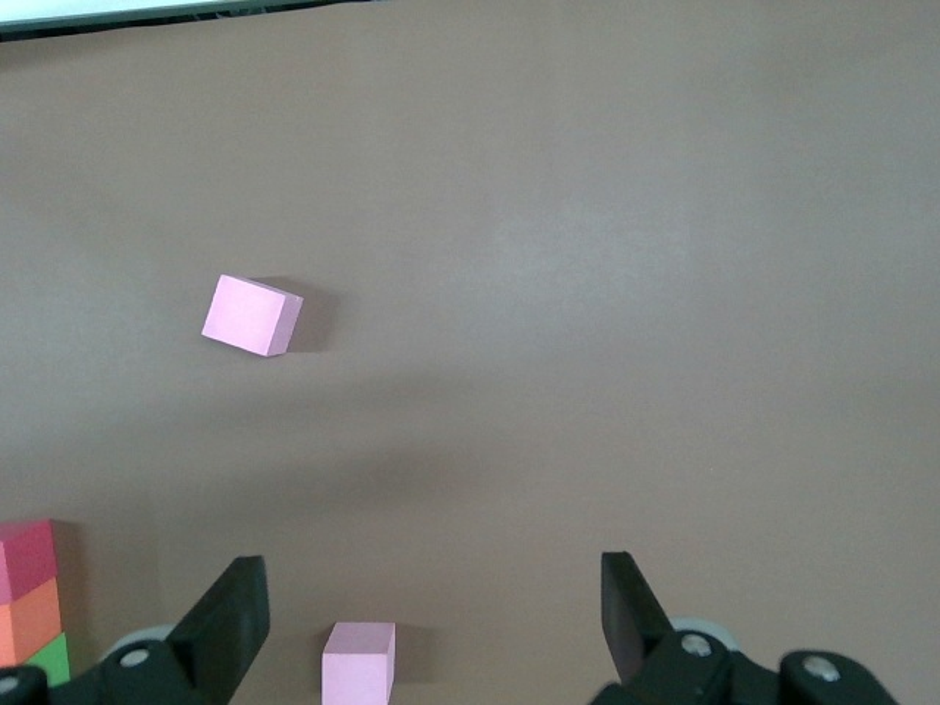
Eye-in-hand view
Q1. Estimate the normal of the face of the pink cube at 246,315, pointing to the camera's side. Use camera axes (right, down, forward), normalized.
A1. [0.00, 0.07, -1.00]

